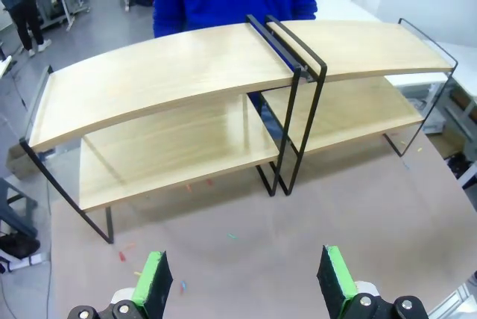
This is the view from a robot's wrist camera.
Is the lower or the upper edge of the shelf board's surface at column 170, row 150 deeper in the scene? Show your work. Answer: Normal (right, down, forward): [0.01, -0.60, -0.80]
Result: The upper edge.
